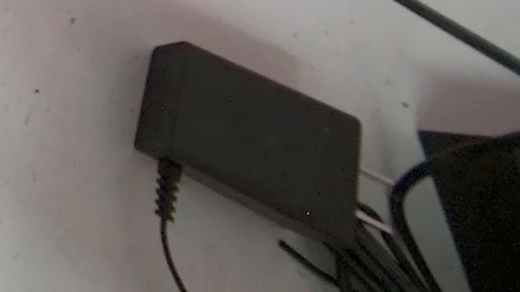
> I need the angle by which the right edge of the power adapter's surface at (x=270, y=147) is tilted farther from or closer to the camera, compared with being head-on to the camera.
32 degrees farther from the camera.
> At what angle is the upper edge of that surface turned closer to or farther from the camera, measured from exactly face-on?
1 degree farther from the camera.
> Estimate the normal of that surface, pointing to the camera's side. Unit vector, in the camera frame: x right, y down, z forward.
(0.51, -0.01, -0.86)
